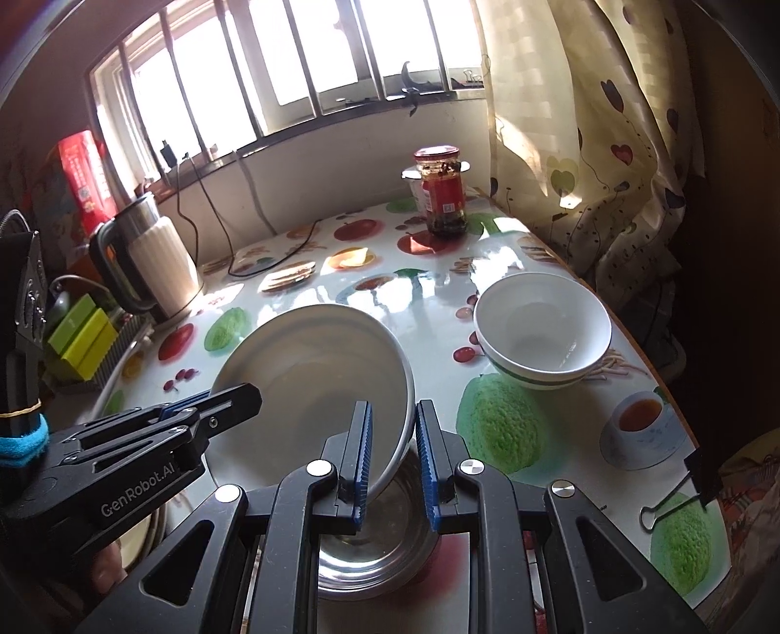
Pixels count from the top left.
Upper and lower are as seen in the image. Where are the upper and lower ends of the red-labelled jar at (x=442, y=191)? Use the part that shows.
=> (x=436, y=146) and (x=447, y=237)
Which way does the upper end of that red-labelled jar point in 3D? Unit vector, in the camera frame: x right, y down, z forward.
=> [-0.19, -0.75, -0.64]
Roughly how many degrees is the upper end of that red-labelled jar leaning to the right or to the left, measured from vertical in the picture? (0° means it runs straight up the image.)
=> To the left by 7 deg.
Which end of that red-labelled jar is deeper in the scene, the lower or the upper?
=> The lower end.
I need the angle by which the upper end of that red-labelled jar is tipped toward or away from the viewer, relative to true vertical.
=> Away from the viewer by 1 deg.
